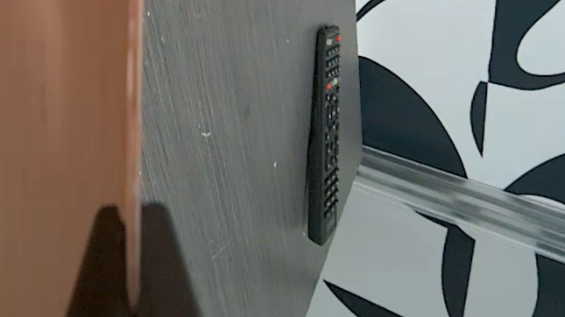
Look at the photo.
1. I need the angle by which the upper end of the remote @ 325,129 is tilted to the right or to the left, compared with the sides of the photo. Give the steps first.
Ends: upper 328,25; lower 321,244
Result: Right by 2 degrees.
